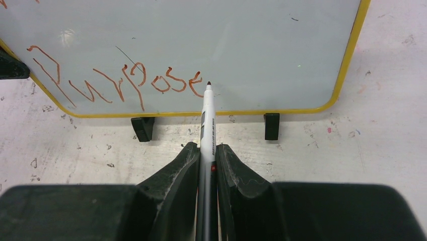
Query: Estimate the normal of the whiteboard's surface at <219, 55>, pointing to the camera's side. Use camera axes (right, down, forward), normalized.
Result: [-0.19, 0.71, -0.68]
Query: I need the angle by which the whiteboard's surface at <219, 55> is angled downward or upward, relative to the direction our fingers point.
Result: Upward by 3 degrees
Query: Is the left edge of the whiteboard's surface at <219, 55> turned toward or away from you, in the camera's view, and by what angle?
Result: Away from me by 11 degrees
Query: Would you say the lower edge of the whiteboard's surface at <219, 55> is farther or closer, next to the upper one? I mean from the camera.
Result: Farther
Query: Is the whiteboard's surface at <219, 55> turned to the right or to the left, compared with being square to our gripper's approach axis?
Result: To the left
